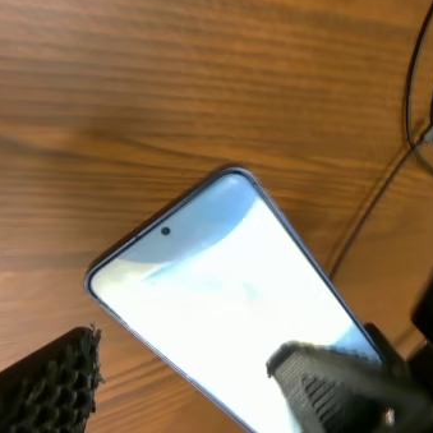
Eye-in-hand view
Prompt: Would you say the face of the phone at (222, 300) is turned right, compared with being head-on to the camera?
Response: Yes

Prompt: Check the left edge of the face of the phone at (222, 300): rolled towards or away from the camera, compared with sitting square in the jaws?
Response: Towards

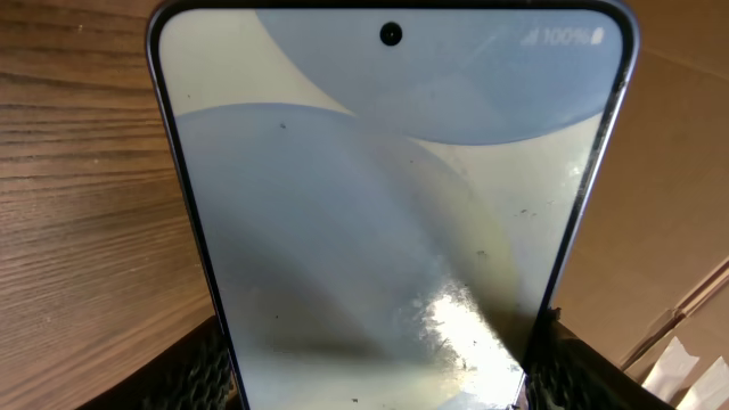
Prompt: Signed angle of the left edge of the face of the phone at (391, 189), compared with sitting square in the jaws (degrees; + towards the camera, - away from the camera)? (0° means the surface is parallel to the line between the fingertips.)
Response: -2

